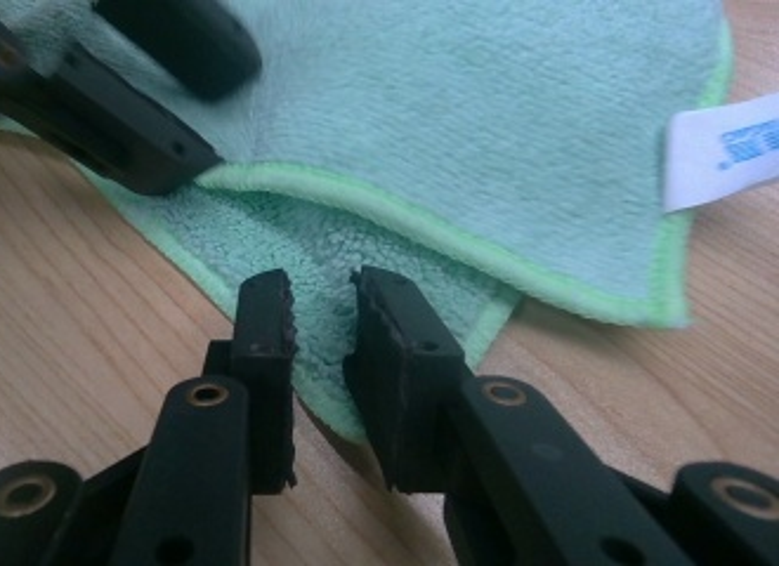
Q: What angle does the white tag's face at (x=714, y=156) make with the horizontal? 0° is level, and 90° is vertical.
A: 18 degrees
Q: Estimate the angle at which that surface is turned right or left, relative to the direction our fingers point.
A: 9 degrees left
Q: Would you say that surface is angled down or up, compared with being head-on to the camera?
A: up
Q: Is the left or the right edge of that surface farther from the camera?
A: right
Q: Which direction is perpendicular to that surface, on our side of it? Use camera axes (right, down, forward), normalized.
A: x=0.08, y=-0.16, z=-0.98
